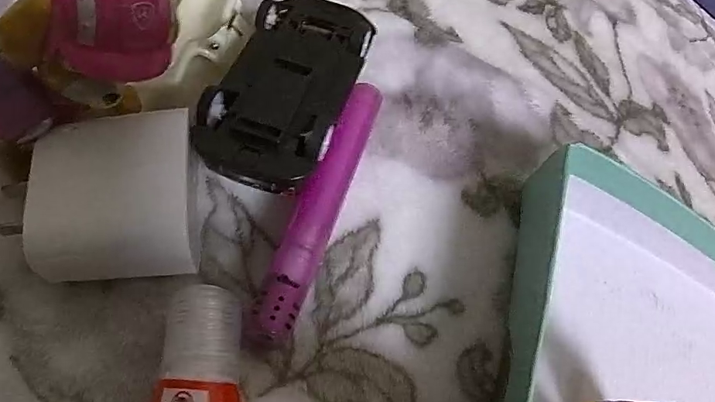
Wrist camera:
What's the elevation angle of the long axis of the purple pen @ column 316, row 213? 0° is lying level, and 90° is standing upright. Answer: 2°.
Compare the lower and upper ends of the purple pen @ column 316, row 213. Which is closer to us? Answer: The lower end.
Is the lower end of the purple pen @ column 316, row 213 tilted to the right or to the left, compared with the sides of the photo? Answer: To the left.
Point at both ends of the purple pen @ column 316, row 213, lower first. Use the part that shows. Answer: column 258, row 341 and column 372, row 85
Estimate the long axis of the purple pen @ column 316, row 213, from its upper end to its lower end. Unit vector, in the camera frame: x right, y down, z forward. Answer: (-0.35, 0.83, -0.44)
